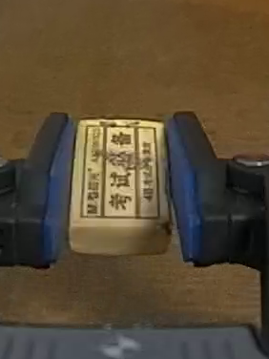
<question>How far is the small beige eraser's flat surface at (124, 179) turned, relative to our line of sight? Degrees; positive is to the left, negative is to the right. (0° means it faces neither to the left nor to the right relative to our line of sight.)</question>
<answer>-1</answer>
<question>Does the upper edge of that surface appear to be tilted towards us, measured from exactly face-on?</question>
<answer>No</answer>
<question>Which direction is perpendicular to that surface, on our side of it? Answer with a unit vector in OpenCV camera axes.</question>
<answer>[0.03, -0.50, -0.86]</answer>
